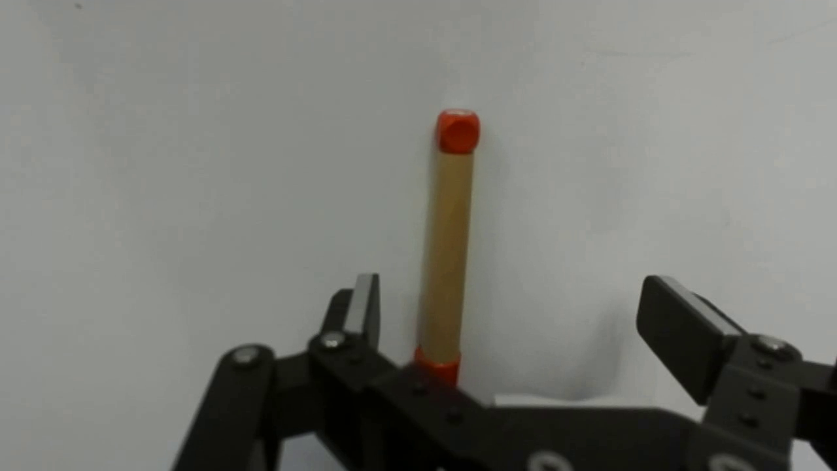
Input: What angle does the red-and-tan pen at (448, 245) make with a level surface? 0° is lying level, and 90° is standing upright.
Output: 1°
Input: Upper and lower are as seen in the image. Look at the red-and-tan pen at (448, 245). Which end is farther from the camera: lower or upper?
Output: the lower end
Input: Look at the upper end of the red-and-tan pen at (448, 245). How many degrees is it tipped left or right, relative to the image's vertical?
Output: right by 5°
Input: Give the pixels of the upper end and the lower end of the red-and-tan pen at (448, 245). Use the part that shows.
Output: (460, 109) and (435, 383)
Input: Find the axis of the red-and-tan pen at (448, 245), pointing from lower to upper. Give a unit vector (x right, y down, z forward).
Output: [0.05, -0.92, -0.40]
